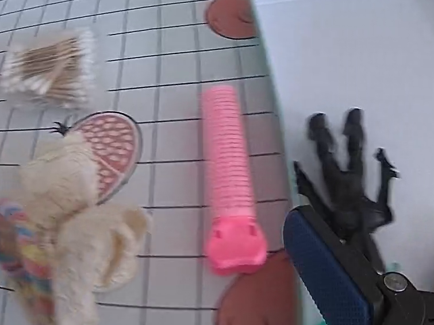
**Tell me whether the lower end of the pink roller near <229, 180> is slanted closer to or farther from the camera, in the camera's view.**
Closer to the camera.

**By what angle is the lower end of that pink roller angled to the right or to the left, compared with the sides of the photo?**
6° to the right.

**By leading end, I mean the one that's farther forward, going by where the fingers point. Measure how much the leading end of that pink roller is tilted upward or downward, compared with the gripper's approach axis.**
38° upward.

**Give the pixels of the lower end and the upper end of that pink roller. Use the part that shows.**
<237, 274> and <216, 86>

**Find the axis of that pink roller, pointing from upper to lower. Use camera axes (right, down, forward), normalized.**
x=0.10, y=0.88, z=-0.46

